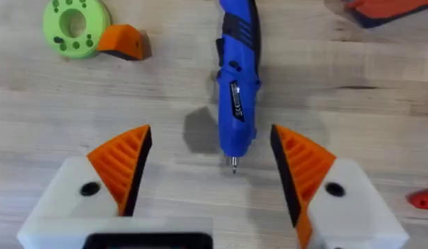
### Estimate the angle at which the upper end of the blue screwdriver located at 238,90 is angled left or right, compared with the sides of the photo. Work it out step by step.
Ends: upper 241,0; lower 234,173
Result: Right by 2 degrees

